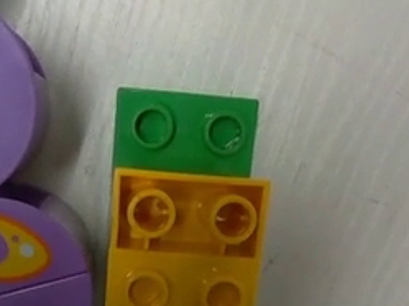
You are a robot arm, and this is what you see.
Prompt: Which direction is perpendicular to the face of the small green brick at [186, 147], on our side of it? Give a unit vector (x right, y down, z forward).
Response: x=0.14, y=-0.17, z=-0.97

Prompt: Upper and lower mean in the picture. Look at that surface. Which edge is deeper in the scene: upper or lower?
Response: the upper edge

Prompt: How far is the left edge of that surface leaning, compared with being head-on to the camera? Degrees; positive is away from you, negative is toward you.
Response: -7

